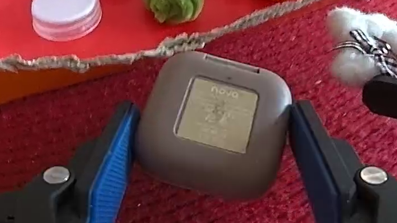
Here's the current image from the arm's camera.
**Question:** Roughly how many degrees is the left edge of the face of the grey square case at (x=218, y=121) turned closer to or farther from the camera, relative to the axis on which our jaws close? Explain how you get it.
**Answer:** Normal (right, down, forward): [0.07, -0.40, -0.91]
Line between the fingertips: [1.00, 0.01, -0.03]
Result: Closer by 5 degrees

